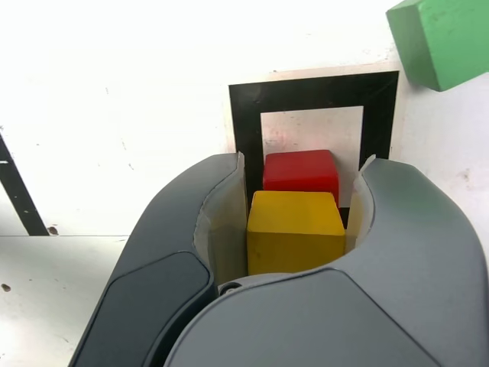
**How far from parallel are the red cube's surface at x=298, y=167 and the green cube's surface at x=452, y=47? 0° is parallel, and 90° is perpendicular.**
89°

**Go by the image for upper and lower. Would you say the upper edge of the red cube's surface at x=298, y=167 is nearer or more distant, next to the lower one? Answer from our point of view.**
more distant

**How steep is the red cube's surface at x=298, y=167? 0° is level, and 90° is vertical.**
88°

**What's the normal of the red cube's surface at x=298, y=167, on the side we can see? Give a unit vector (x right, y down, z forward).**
(-0.13, -0.88, -0.46)

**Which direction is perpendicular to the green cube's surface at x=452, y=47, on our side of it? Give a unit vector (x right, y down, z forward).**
(-0.17, 0.47, -0.87)

